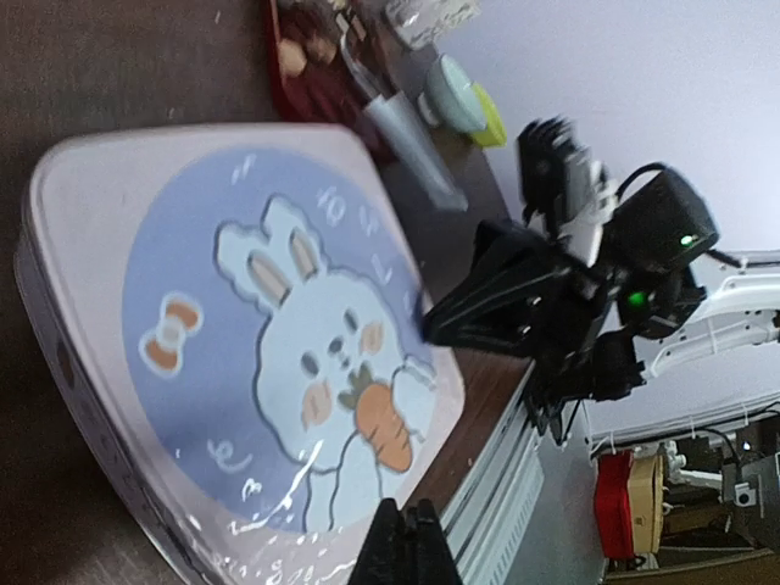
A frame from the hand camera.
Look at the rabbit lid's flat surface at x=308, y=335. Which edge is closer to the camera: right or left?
Left.
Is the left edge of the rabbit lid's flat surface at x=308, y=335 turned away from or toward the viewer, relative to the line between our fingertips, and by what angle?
Toward by 53°.
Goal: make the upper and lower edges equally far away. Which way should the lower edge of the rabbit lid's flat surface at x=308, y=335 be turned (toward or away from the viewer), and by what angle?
Turn it away from the viewer by 16°.
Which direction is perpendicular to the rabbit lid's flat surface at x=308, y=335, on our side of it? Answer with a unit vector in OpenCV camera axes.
[0.78, -0.28, -0.57]
